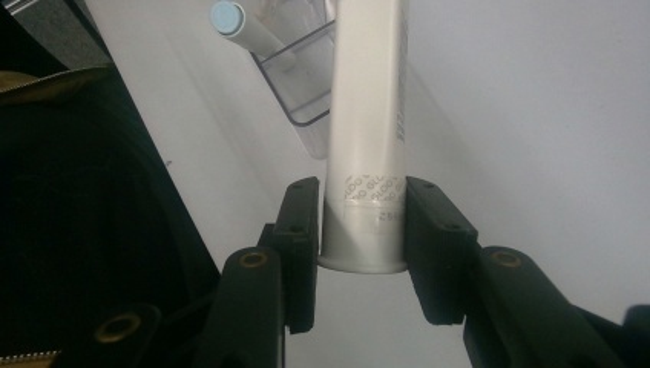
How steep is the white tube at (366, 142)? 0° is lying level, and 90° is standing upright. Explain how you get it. Ends: upper (368, 0); lower (364, 272)
Axis, lower to upper (right, down, forward): (0.02, -1.00, 0.07)
Up: (-0.06, -0.12, -0.99)
Result: 3°
